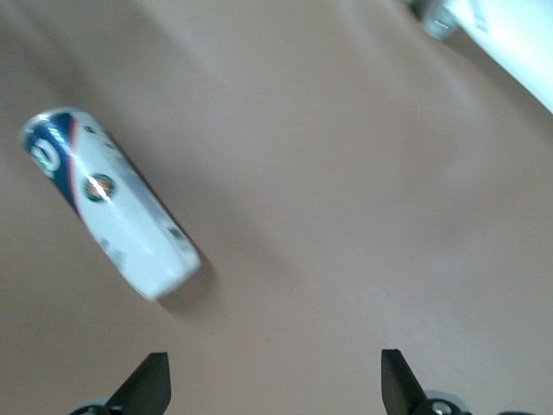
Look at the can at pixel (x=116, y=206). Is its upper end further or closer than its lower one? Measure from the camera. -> further
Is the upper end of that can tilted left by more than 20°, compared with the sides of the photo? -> yes
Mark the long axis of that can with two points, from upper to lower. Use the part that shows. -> (x=44, y=111) and (x=177, y=286)
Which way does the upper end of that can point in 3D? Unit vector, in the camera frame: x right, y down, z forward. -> (-0.61, -0.79, 0.08)
